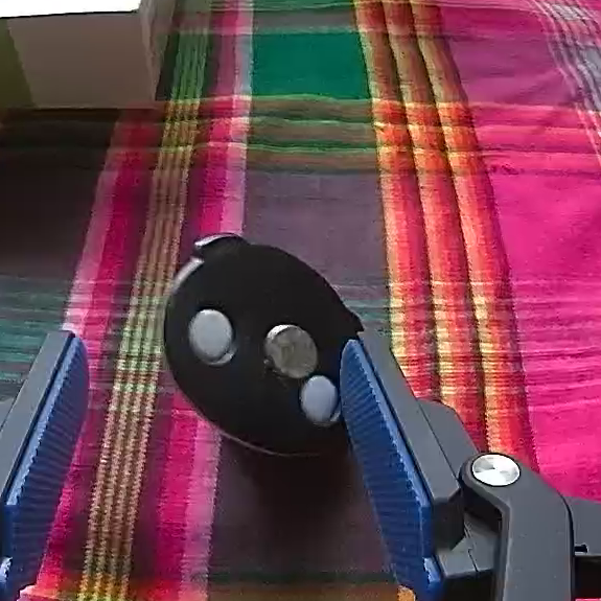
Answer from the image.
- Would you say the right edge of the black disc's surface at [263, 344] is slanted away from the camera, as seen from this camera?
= yep
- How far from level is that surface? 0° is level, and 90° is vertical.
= 27°
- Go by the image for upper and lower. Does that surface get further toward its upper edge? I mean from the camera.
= yep
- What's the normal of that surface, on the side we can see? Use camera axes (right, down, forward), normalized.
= x=0.39, y=-0.21, z=-0.90
